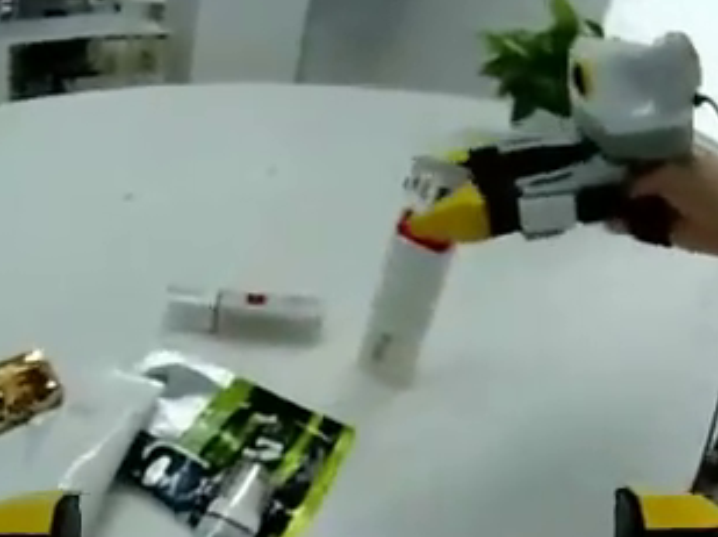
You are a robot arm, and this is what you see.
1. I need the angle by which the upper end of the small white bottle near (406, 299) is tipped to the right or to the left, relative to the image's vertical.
17 degrees to the right
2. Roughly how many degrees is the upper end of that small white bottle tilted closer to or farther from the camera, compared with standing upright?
2 degrees farther from the camera
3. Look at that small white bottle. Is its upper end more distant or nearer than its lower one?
Nearer
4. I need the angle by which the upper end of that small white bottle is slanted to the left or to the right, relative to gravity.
0 degrees
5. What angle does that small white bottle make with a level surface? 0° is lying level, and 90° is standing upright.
88 degrees
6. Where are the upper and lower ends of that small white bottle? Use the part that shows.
(430, 219) and (381, 380)
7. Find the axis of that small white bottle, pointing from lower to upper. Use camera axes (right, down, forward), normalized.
[0.20, -0.85, -0.48]
